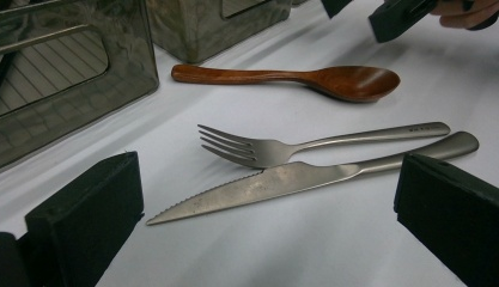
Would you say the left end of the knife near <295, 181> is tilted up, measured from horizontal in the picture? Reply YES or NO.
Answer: NO
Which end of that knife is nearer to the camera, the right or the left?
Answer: left
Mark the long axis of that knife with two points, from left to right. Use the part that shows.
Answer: <144, 213> and <477, 141>
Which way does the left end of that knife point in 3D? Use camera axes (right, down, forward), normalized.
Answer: x=-0.96, y=0.17, z=-0.22
